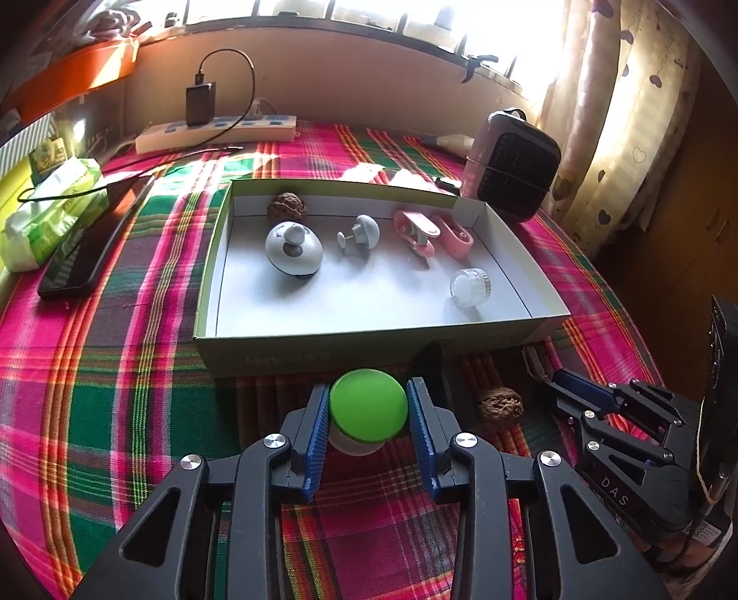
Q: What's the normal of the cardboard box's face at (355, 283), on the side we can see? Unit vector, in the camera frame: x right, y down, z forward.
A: x=0.23, y=-0.64, z=-0.74
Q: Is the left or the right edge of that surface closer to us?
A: the left edge
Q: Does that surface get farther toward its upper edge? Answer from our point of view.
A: yes
